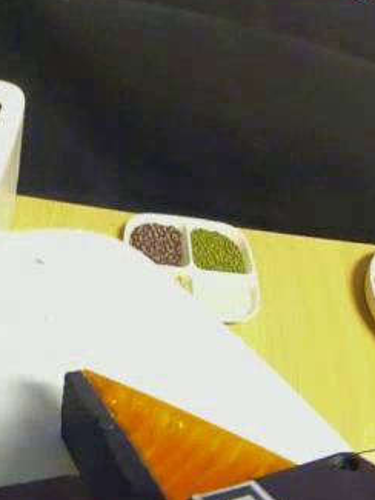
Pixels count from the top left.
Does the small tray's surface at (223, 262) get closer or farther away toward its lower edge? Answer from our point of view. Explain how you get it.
Normal (right, down, forward): (0.34, -0.63, -0.70)
Result: closer
